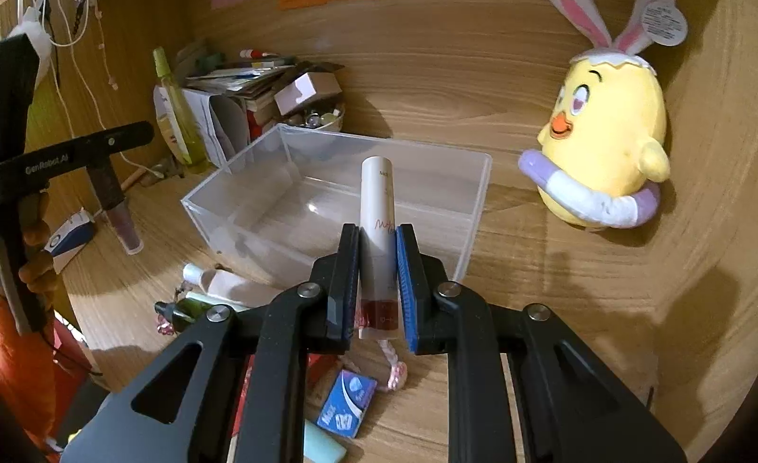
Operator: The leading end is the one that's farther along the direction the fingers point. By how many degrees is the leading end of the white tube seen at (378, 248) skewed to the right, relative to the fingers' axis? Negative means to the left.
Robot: -2
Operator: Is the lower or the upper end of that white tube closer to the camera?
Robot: Lower
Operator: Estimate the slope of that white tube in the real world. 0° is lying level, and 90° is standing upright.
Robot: 18 deg
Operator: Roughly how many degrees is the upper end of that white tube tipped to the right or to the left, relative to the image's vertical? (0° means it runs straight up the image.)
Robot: Left by 2 deg
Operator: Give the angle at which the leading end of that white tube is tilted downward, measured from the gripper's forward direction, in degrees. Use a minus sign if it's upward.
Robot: -36
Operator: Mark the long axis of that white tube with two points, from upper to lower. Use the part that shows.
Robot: (375, 156) and (381, 338)
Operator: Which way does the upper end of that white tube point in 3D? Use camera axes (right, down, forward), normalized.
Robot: [-0.03, -0.90, 0.42]
